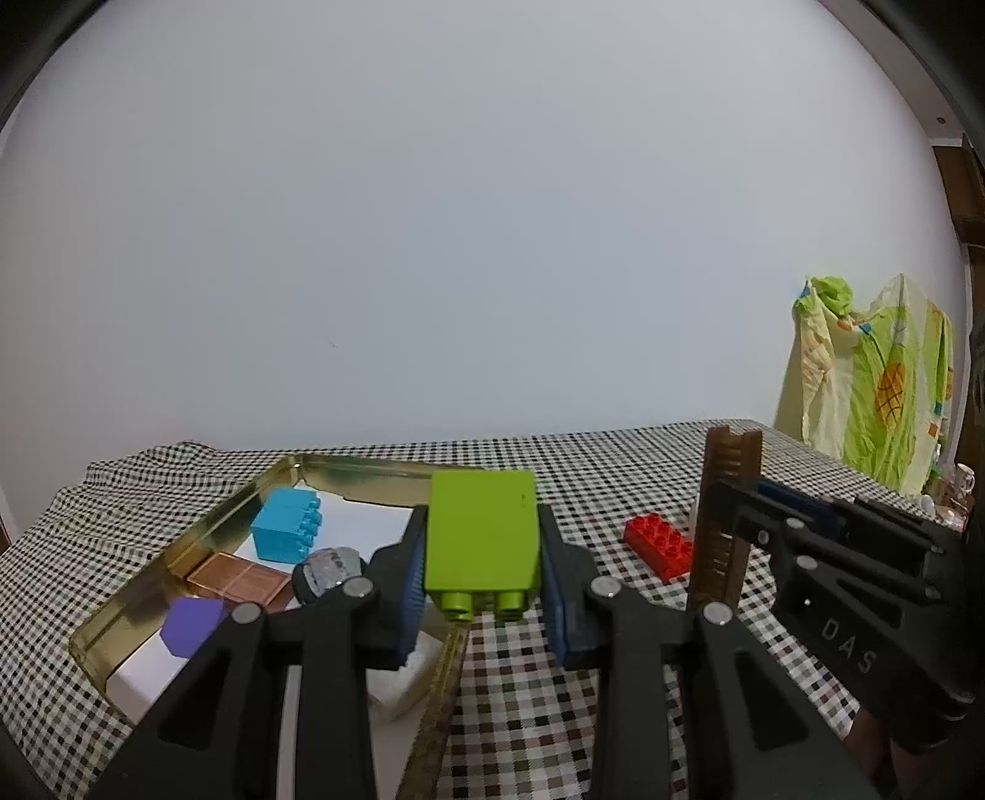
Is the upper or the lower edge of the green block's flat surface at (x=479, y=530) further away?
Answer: Upper
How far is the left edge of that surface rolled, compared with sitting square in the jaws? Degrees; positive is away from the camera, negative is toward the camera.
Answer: -3
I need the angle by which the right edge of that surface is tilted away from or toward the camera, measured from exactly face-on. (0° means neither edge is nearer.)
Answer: Away by 3 degrees
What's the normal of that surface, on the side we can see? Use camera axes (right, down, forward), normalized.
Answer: (0.08, -0.63, -0.77)
